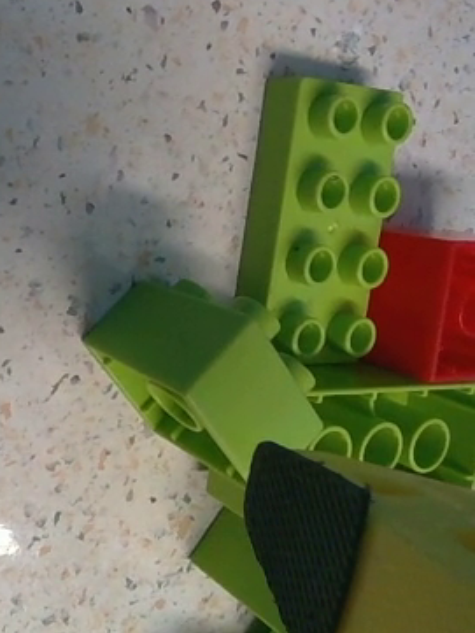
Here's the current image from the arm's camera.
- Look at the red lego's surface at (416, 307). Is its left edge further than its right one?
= yep
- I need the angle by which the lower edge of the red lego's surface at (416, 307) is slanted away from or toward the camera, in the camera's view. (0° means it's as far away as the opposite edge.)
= away by 2 degrees
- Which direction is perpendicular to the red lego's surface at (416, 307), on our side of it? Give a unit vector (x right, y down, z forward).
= (-0.60, 0.03, -0.80)
